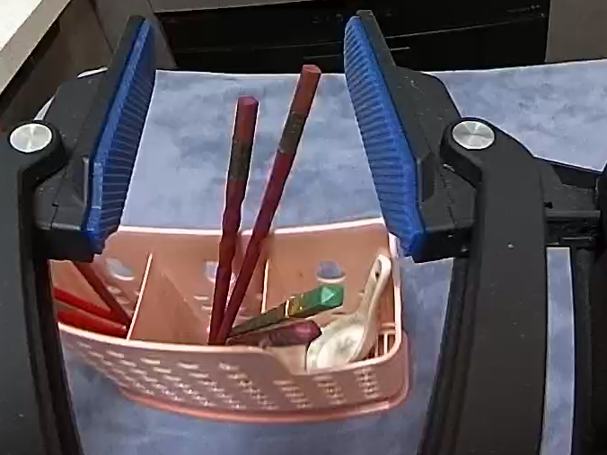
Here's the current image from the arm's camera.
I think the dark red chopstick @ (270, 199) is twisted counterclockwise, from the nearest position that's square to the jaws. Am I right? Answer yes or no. no
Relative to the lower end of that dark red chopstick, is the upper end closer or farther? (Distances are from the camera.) closer
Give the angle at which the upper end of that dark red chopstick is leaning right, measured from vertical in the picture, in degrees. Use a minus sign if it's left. 18
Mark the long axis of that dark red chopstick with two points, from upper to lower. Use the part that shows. (312, 65) and (224, 330)
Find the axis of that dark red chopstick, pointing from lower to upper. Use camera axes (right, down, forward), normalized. (0.26, -0.75, -0.61)
